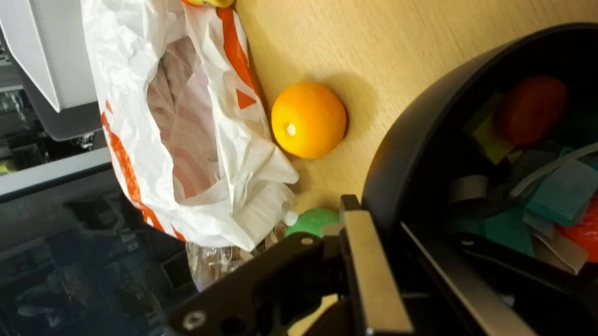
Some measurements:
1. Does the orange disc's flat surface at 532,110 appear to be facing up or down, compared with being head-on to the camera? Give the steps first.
Normal (right, down, forward): [0.08, 0.51, -0.86]
Result: Down.
